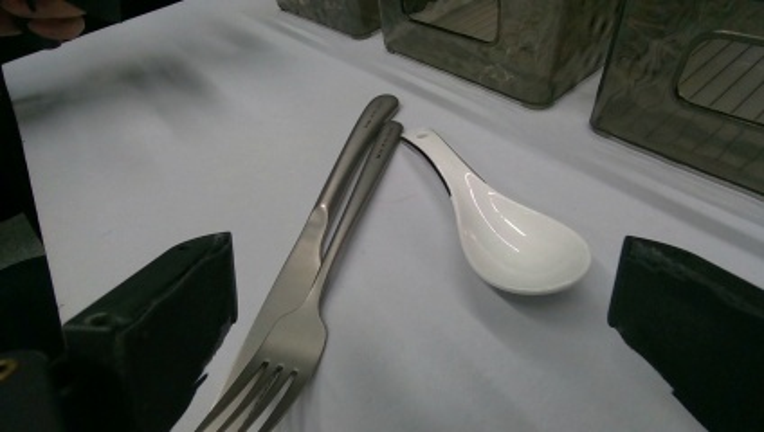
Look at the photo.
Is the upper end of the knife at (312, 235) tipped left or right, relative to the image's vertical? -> Right
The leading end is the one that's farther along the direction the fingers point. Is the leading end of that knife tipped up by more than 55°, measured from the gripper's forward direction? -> No
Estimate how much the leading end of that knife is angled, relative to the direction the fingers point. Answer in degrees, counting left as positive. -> -20
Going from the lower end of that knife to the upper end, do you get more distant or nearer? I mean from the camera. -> More distant
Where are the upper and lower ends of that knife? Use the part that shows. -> (385, 92) and (233, 393)
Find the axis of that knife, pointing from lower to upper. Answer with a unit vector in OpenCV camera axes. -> x=0.29, y=-0.75, z=0.59
